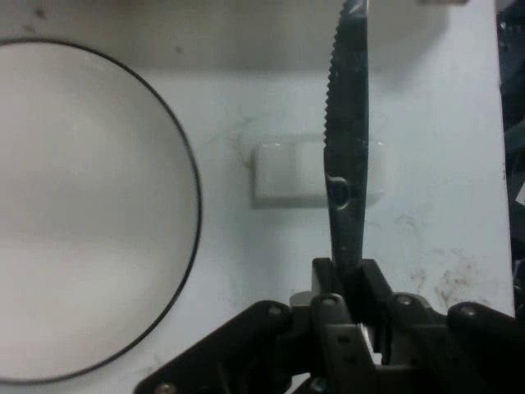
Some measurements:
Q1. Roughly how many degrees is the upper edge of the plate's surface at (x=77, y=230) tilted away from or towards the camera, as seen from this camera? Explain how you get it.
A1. Normal (right, down, forward): [-0.01, -0.09, -1.00]
Result: Away from the camera by 1°

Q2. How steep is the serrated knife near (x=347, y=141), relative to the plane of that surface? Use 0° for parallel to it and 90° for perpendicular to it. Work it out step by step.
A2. Ends: upper (x=350, y=0); lower (x=345, y=272)
Axis, lower to upper (right, down, forward): [-0.03, -0.97, -0.25]
Other normal: [-0.01, -0.09, -1.00]
Result: 19°

